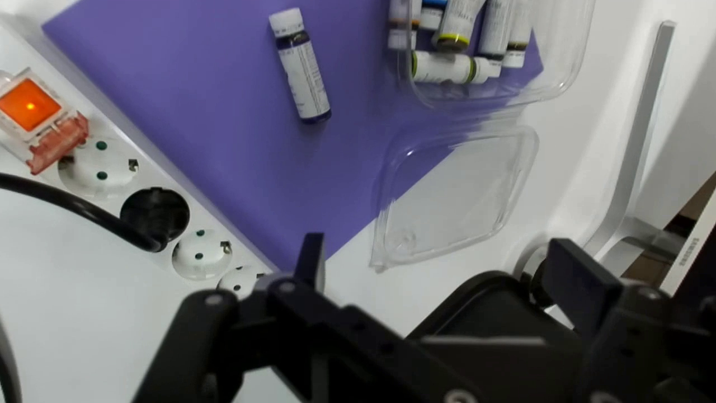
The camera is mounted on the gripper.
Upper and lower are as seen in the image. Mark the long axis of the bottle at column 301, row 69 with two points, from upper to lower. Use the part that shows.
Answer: column 283, row 11 and column 318, row 123
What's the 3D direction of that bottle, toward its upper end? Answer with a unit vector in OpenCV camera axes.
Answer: x=-0.25, y=-0.87, z=-0.43
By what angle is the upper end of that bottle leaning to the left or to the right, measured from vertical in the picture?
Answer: Left by 17 degrees.
